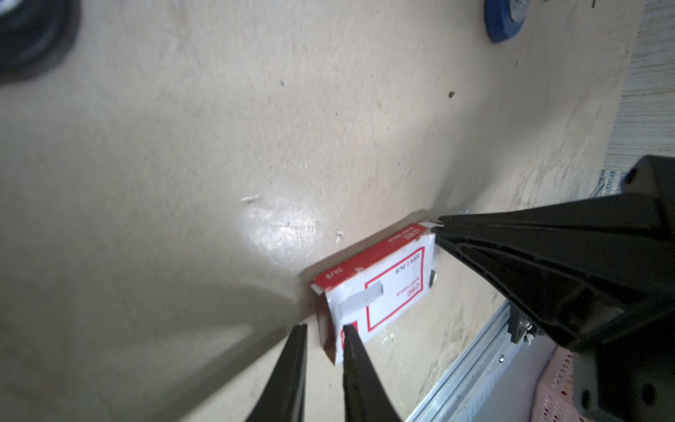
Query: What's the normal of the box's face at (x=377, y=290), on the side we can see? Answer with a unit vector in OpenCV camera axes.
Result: [0.60, 0.21, -0.77]
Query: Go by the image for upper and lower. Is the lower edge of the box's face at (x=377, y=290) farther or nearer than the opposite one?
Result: Farther
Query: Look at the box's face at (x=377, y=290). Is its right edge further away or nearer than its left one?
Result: Further away
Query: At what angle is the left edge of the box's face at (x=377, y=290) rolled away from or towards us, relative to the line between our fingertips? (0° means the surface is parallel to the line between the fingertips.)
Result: 33 degrees towards
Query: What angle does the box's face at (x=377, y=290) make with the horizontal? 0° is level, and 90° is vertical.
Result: 1 degree
